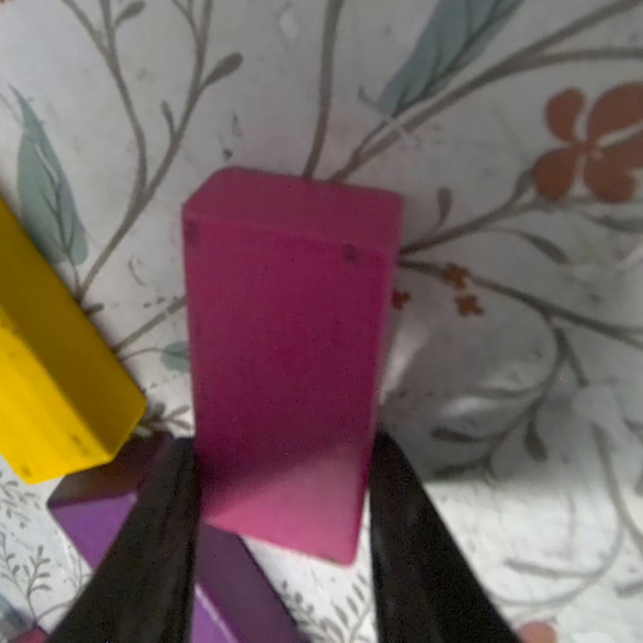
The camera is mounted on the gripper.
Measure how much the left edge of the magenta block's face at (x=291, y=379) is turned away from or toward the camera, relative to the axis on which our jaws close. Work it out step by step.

Normal (right, down, forward): x=-0.16, y=0.61, z=-0.78
Line between the fingertips: x=1.00, y=0.00, z=0.06
Result: 12° away from the camera

